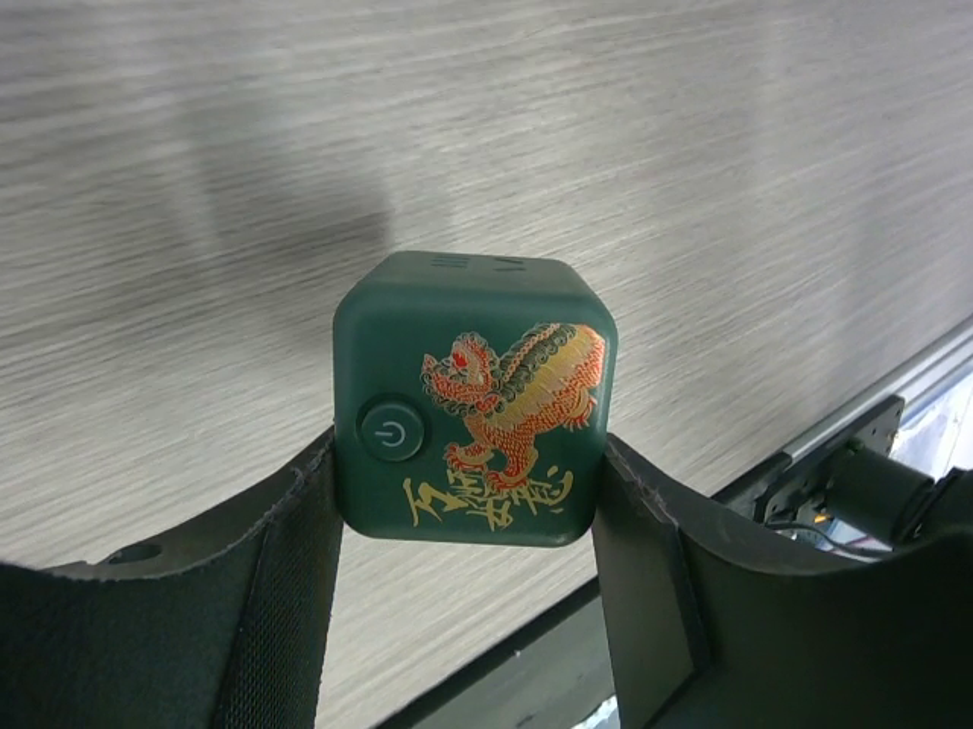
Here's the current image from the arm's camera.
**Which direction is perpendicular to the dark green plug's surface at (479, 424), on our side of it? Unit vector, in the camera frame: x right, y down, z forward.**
x=0.03, y=0.26, z=-0.96

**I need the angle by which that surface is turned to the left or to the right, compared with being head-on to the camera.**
Right by 1 degree.

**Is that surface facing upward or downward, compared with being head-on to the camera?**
Down.

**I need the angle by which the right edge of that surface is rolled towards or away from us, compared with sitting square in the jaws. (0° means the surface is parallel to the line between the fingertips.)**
Away by 1 degree.

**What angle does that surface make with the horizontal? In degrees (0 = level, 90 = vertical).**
34 degrees.

